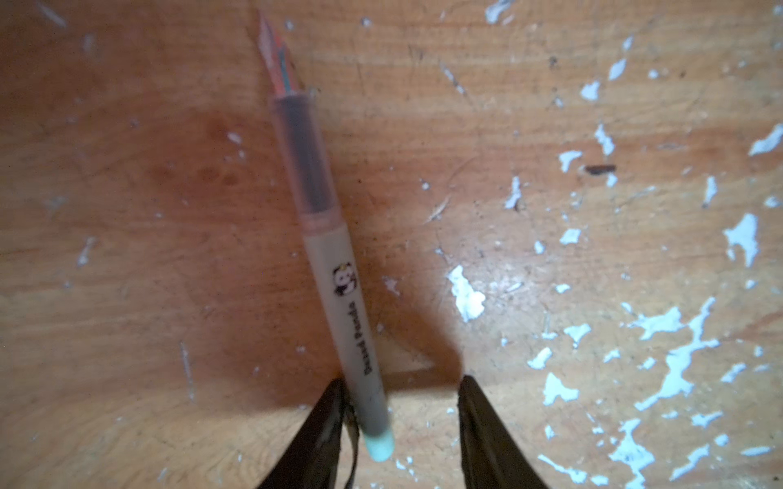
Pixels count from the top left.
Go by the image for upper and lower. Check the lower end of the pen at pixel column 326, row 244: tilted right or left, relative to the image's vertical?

Right

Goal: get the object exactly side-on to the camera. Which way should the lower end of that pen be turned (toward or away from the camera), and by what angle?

Turn it 20° toward the camera

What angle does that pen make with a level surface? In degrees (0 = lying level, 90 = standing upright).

4°

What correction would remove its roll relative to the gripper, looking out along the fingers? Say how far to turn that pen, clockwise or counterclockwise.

Turn it 12° clockwise

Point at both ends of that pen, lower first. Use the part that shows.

column 386, row 459 and column 264, row 14

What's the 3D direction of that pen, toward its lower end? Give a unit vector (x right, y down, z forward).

[0.22, 0.94, 0.27]

